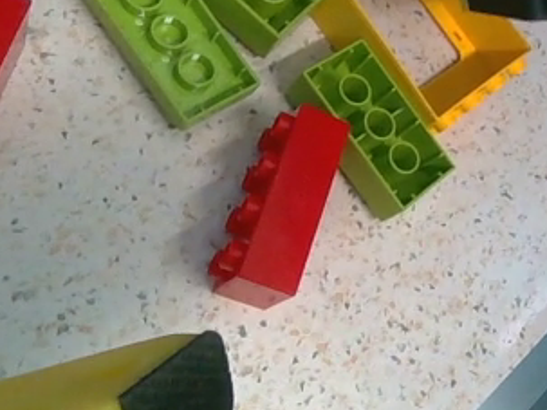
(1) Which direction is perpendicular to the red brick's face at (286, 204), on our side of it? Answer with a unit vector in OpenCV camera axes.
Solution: x=0.33, y=-0.22, z=-0.92
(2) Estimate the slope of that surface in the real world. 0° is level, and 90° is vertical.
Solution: 2°
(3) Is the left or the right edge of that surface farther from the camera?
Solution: right
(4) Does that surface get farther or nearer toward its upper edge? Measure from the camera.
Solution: farther
